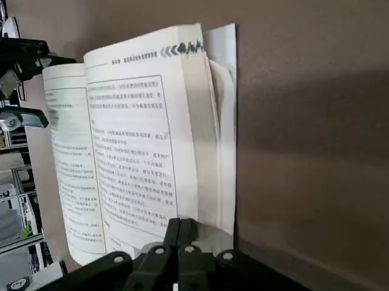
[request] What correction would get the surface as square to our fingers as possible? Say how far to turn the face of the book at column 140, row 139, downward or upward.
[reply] turn it 9 deg upward
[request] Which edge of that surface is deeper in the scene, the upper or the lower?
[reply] the lower edge
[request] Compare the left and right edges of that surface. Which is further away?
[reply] the left edge
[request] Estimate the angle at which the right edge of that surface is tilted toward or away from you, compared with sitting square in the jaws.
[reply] 41 deg toward me
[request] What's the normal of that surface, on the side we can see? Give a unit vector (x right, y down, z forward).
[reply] x=-0.66, y=0.21, z=-0.72
